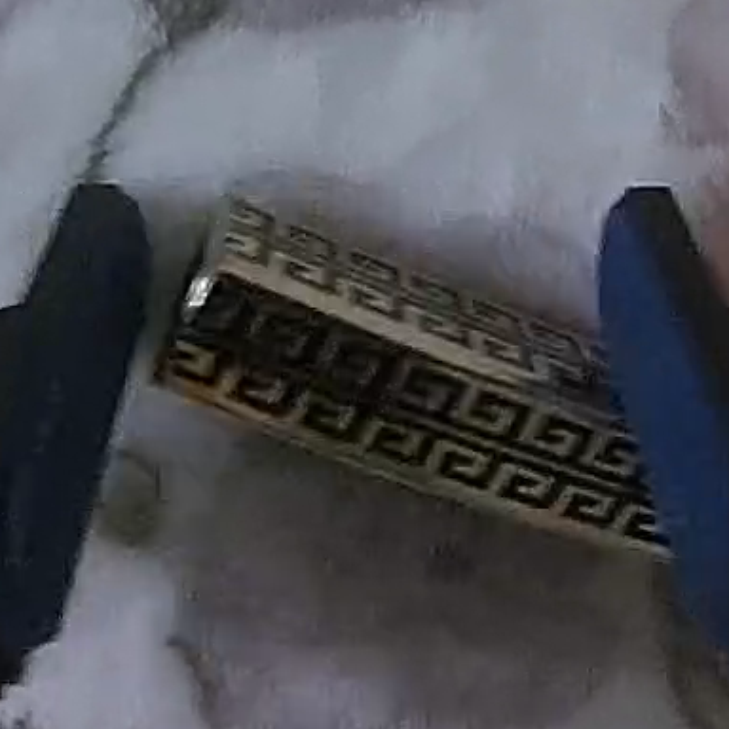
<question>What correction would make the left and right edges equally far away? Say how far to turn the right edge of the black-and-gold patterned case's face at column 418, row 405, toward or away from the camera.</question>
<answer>Turn it 8 degrees toward the camera</answer>
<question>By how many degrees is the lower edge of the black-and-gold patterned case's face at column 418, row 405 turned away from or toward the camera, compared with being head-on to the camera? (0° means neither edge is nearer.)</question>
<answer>34 degrees away</answer>
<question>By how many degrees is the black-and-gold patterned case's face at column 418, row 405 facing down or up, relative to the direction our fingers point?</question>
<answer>6 degrees up</answer>
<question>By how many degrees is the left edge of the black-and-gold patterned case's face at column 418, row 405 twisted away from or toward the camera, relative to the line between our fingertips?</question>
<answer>3 degrees toward</answer>
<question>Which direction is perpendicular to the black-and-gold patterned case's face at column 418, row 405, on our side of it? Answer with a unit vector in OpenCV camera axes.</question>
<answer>x=0.07, y=0.52, z=-0.85</answer>
